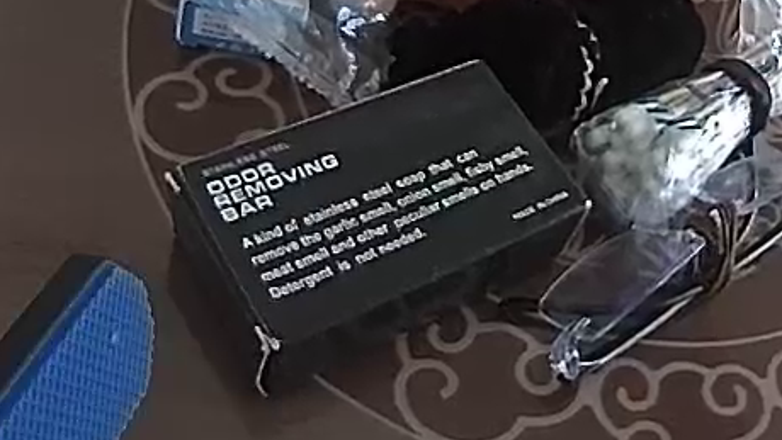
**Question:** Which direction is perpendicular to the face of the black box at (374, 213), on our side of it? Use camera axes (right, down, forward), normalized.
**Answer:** x=0.17, y=-0.50, z=-0.85

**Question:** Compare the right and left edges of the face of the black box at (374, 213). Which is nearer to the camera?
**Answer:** left

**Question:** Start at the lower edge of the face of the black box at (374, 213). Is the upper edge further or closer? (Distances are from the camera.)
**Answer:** further

